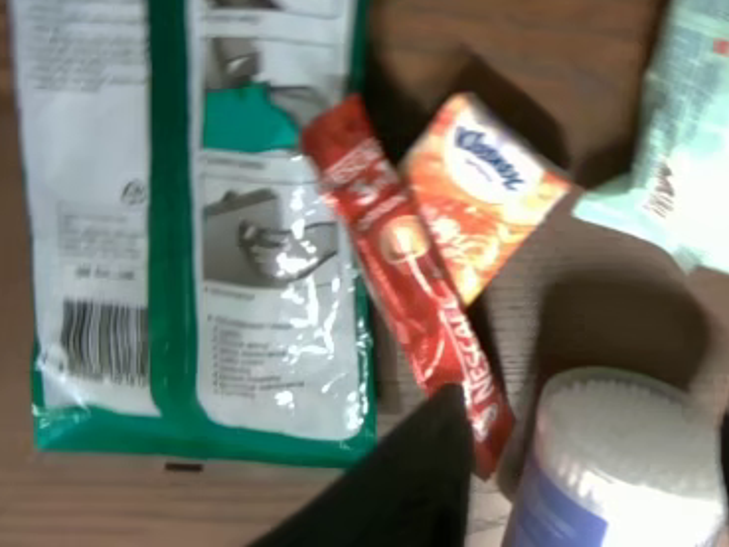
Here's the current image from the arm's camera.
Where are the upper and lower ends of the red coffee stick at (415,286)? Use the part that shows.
(321,109) and (509,462)
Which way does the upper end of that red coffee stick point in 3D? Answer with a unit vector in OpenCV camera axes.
[-0.45, -0.82, -0.36]
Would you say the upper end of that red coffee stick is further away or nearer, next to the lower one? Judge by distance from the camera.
nearer
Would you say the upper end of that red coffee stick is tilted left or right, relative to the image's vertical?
left
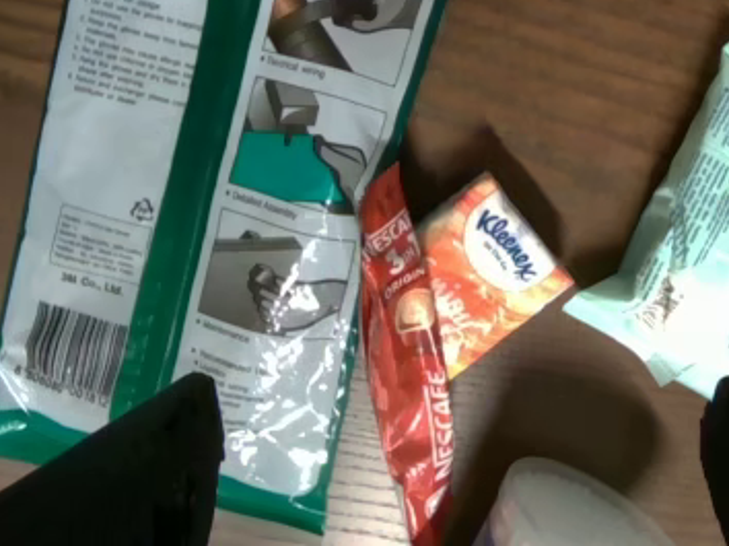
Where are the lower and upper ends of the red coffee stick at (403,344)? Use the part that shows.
(429,543) and (380,167)
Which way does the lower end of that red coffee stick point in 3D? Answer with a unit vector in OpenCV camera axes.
[0.14, 0.89, 0.44]
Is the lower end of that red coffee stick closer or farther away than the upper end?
farther away
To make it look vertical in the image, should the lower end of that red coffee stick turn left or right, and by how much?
turn it left by 7°
